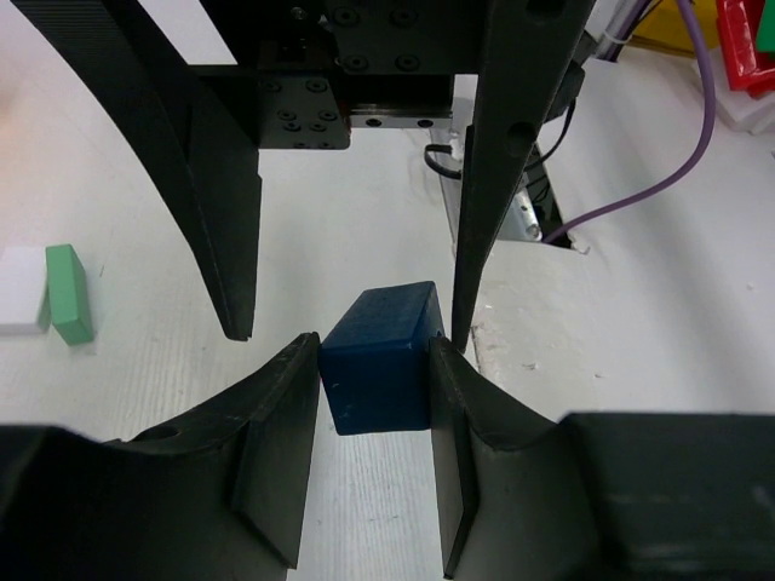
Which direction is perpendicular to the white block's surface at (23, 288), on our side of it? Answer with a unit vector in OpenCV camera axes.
x=0.07, y=-0.51, z=-0.86
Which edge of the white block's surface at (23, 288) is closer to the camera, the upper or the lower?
lower
